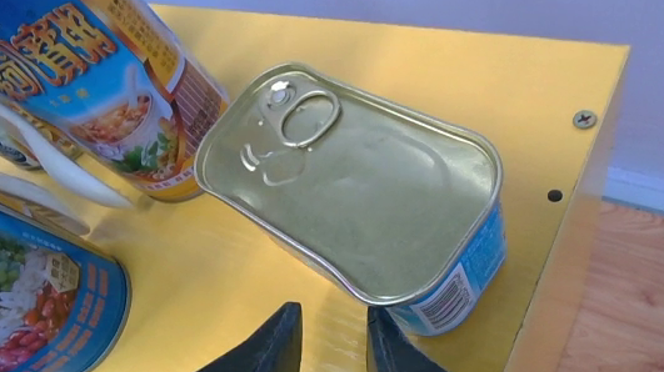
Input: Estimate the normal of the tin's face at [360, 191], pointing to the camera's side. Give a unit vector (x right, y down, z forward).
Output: x=-0.37, y=-0.47, z=-0.80
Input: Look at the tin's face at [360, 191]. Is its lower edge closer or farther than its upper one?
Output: closer
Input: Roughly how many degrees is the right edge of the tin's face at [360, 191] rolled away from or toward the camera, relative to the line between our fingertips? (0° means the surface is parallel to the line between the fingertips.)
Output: toward the camera by 19°
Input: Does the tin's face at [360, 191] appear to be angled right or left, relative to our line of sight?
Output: left
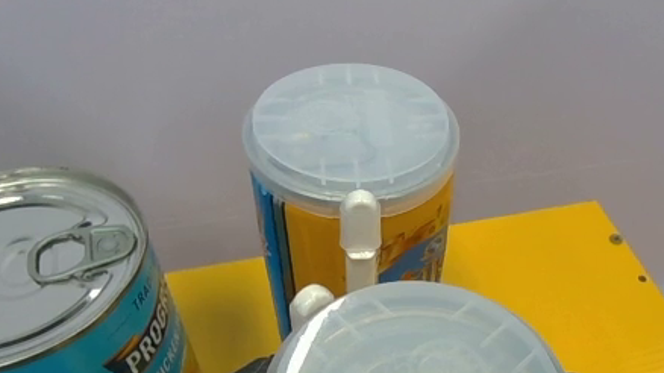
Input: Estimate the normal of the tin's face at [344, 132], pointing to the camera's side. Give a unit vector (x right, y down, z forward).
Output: x=-0.04, y=-0.72, z=-0.69
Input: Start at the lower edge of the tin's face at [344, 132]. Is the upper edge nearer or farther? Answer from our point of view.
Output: farther
